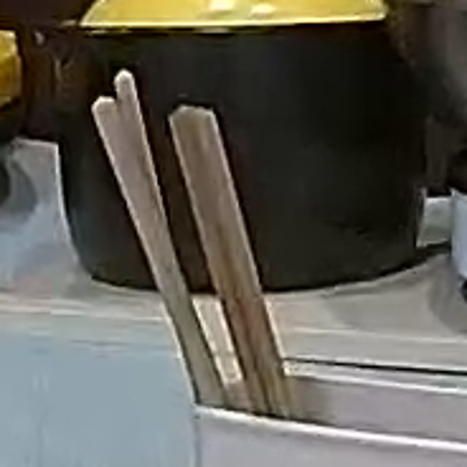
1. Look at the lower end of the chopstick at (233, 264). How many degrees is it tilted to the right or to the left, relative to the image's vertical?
16° right.
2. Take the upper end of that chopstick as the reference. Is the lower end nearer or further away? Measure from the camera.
Further away.
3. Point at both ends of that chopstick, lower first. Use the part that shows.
(280, 425) and (188, 102)
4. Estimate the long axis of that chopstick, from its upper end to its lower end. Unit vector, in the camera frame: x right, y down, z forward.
[0.25, 0.90, 0.36]
